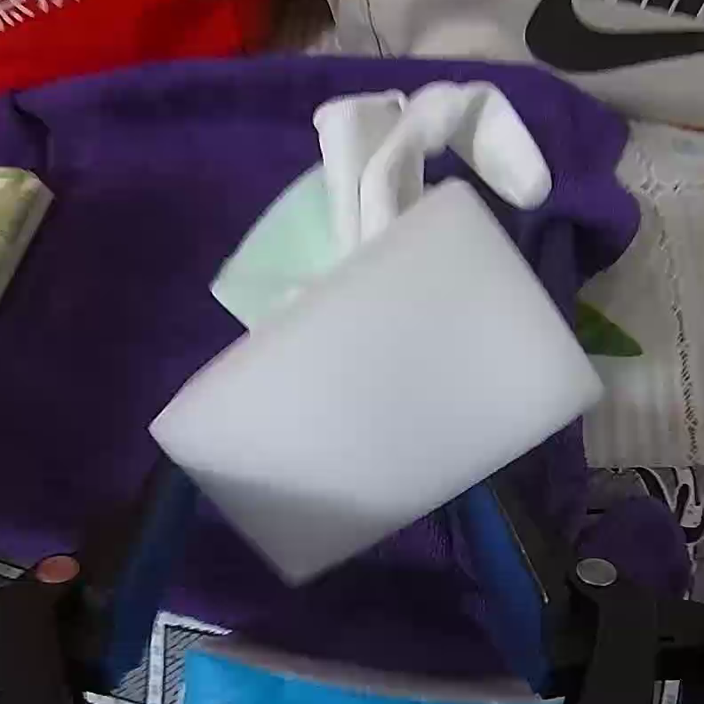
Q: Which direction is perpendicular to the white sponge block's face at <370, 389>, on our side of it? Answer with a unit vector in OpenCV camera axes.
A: x=-0.08, y=0.12, z=-0.99
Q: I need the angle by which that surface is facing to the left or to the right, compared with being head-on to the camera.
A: To the left by 3°
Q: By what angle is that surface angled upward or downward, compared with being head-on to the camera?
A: Downward by 11°
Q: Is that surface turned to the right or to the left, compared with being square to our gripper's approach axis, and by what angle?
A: To the left by 8°
